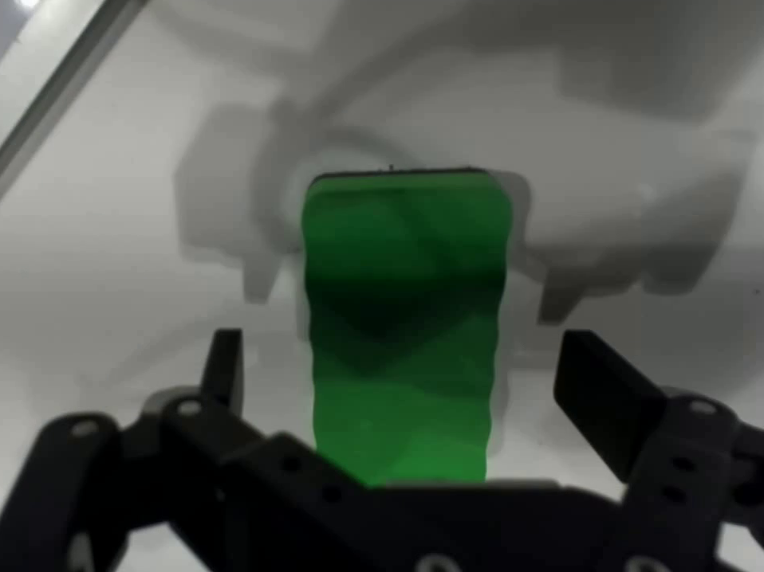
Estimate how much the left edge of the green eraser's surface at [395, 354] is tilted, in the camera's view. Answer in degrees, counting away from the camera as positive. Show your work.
Normal (right, down, forward): [0.06, 0.45, -0.89]
Result: -5
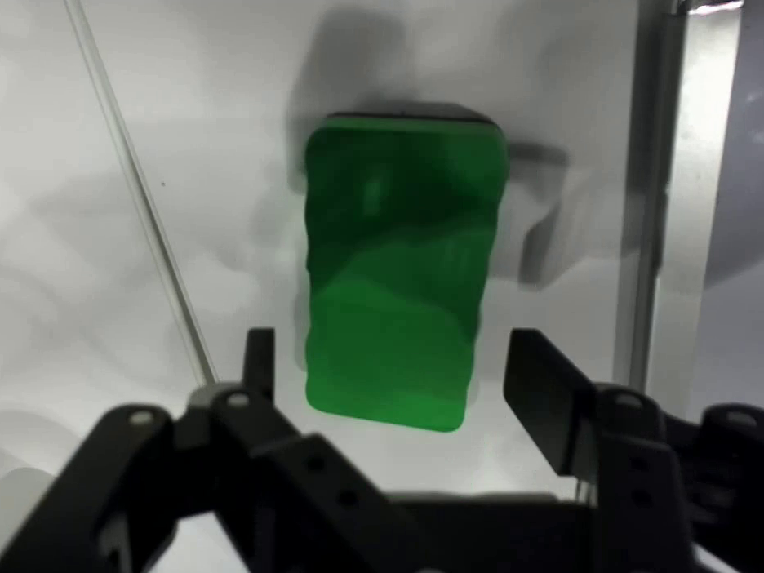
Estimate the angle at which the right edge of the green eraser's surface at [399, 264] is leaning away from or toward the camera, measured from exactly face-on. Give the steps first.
Normal (right, down, forward): [-0.13, 0.46, -0.88]
Result: 7 deg toward the camera
